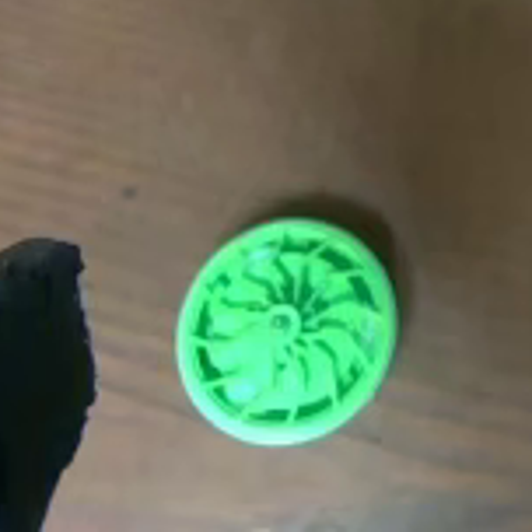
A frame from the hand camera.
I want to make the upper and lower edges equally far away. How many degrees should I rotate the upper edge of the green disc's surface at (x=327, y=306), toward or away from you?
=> Turn it toward me by 5°.
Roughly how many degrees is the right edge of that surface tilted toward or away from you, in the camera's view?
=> Toward by 6°.
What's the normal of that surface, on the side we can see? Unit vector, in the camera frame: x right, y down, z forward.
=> x=-0.15, y=-0.12, z=-0.98
